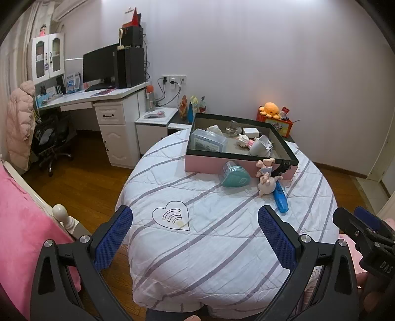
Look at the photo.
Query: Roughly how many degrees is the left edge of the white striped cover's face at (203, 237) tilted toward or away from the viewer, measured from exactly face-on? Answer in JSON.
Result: {"direction": "toward", "degrees": 6}
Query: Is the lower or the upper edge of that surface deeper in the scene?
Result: the upper edge
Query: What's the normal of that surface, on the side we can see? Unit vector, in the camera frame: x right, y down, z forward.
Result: [0.07, -0.78, -0.62]
